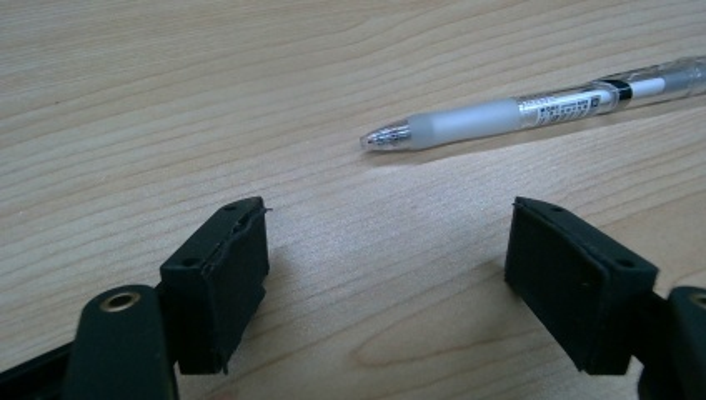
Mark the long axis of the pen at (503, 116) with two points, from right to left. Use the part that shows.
(705, 76) and (360, 143)

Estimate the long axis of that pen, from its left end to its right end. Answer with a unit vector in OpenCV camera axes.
x=0.97, y=-0.21, z=0.10

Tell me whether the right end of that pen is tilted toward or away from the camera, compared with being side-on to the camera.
Away

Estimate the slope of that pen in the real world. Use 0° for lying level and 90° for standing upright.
1 deg

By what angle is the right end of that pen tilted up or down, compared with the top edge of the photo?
Up by 11 deg

